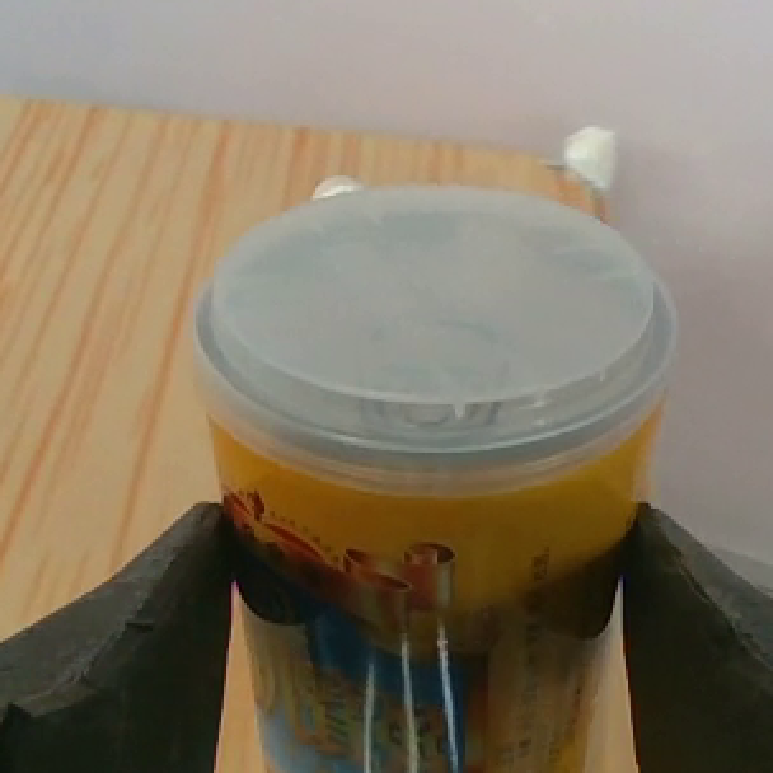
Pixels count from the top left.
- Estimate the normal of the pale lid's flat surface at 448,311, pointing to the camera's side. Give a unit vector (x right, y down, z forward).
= [-0.01, -0.77, -0.63]
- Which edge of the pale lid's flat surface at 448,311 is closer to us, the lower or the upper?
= lower
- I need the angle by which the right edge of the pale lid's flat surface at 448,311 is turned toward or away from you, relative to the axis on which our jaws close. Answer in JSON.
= {"direction": "away", "degrees": 1}
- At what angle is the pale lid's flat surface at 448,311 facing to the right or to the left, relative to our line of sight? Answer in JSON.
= {"direction": "right", "degrees": 3}
